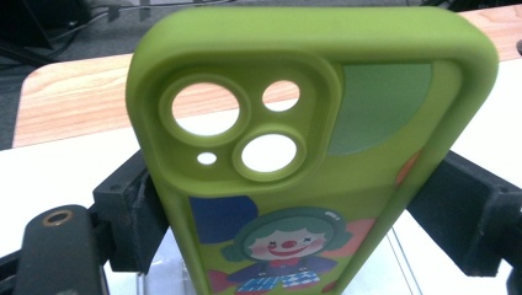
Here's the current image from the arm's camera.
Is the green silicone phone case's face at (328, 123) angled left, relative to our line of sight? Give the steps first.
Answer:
Normal (right, down, forward): [0.11, 0.64, -0.76]
Result: no
